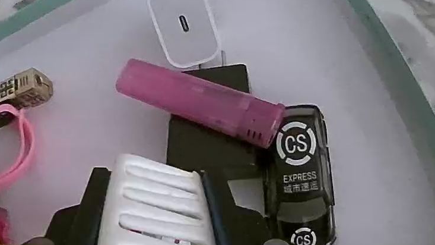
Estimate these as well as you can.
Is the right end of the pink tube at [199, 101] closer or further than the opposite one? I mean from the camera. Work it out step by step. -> Ends: right [279, 130]; left [120, 71]
Axis, left to right (right, down, forward): (0.88, 0.34, -0.34)
Result: closer
